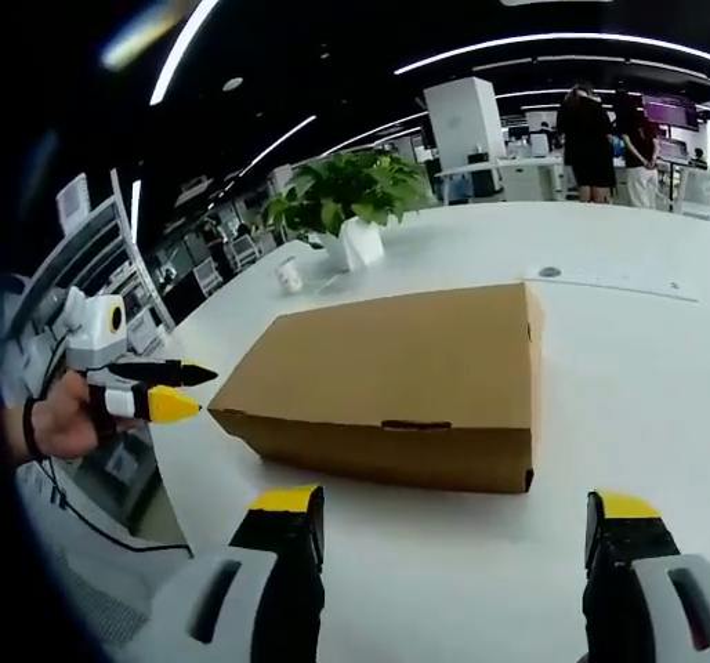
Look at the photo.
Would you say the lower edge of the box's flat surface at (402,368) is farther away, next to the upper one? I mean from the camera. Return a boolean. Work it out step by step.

Normal (right, down, forward): x=-0.39, y=-0.80, z=-0.46
Result: false

